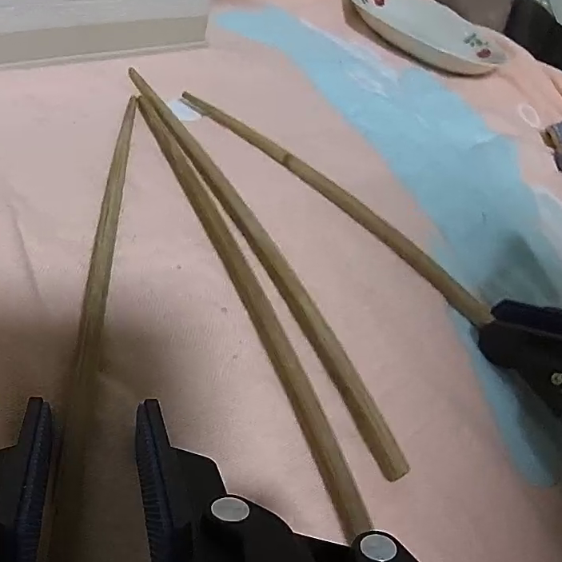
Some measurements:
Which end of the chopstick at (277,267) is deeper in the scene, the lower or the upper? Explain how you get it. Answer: Ends: lower (400,478); upper (129,70)
Axis, upper to lower (right, down, forward): x=0.50, y=0.74, z=-0.45
Result: Upper.
